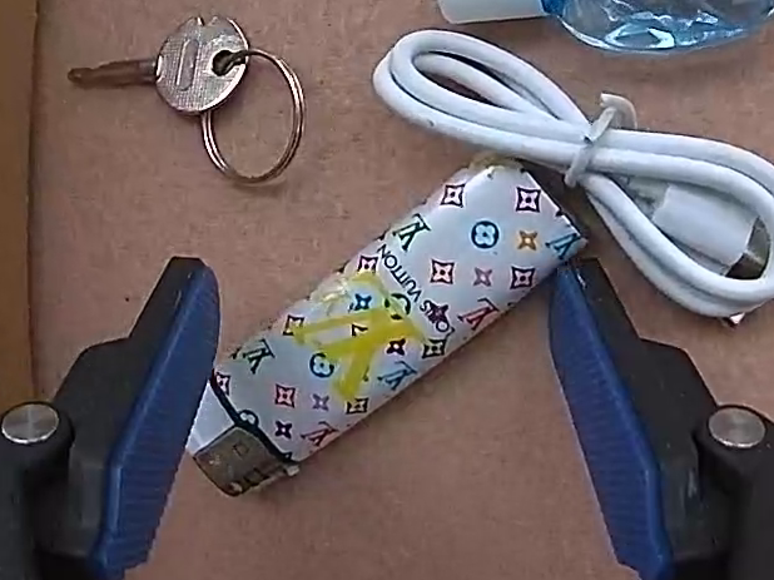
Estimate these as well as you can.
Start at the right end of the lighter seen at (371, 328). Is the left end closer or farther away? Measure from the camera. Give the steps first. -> Ends: left (197, 463); right (539, 183)
Axis, right to left (right, down, forward): [-0.73, 0.62, 0.28]
Result: farther away
